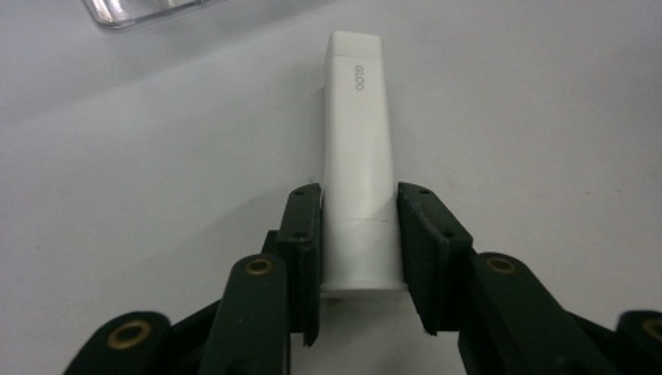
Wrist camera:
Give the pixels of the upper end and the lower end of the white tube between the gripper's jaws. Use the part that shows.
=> [354, 30] and [363, 296]
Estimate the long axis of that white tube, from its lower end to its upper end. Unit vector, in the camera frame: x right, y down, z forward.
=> [0.00, -0.92, 0.39]
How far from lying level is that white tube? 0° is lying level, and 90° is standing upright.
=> 2°
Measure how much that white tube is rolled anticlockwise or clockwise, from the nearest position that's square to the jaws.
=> 0°
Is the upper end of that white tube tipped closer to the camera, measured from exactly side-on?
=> no
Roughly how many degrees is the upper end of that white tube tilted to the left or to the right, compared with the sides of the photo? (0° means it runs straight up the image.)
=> left by 2°
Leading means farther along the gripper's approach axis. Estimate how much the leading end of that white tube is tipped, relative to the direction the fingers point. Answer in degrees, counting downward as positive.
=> -50
